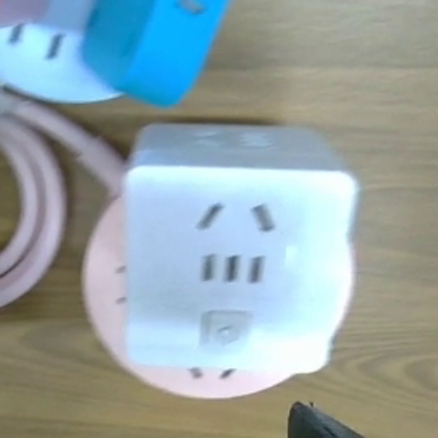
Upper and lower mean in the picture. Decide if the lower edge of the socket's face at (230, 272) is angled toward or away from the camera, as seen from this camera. away
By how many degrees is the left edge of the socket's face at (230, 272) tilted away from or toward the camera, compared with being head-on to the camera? toward by 3°
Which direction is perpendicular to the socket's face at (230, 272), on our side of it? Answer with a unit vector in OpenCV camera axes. (0.03, 0.28, -0.96)
